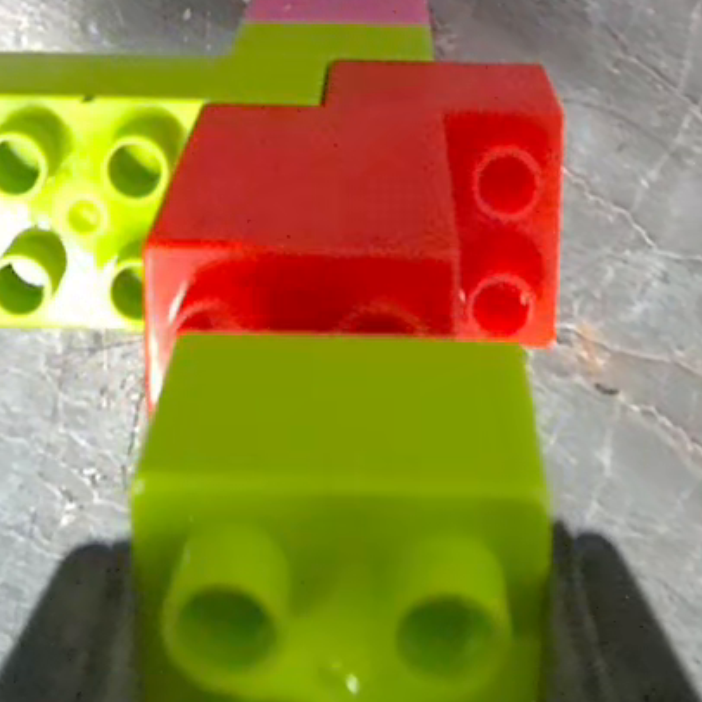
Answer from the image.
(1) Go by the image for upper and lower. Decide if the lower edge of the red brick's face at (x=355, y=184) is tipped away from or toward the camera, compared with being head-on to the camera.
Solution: toward
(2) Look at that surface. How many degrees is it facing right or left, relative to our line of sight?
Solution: 7 degrees right
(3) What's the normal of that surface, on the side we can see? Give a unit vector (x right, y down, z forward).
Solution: (0.05, -0.83, -0.56)
